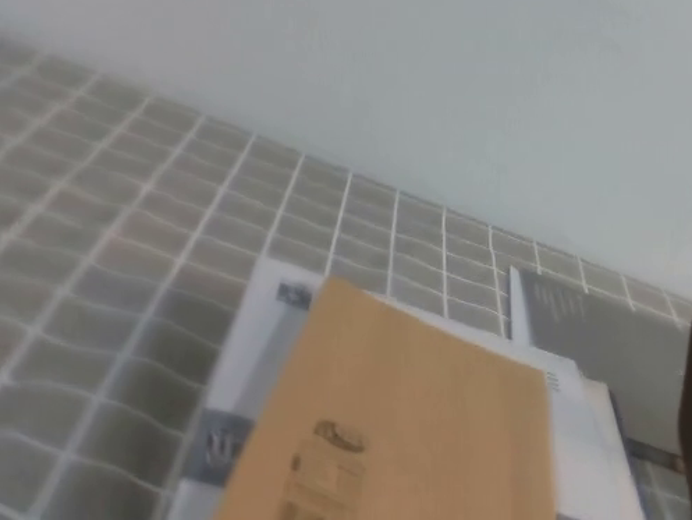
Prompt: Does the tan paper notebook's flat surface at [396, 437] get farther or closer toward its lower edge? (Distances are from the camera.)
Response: Closer

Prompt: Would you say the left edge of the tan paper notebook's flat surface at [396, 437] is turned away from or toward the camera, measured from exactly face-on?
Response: Toward

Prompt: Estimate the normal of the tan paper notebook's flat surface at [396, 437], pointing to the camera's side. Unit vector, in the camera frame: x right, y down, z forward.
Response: [0.36, -0.80, -0.47]

